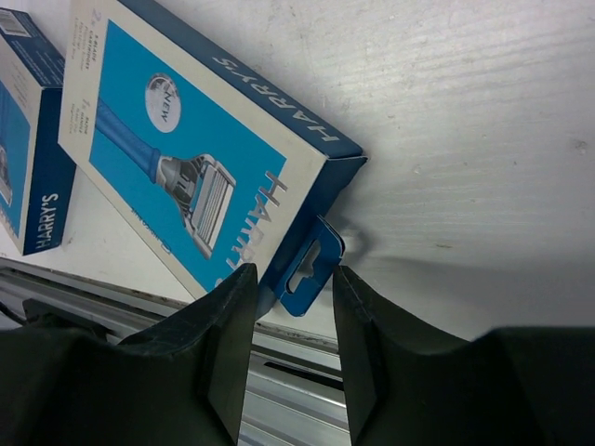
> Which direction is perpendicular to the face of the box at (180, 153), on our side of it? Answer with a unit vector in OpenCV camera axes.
(-0.57, 0.24, -0.79)
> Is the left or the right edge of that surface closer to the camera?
right
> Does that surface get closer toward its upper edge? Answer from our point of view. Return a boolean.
true
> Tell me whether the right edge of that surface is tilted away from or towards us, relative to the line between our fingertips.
towards
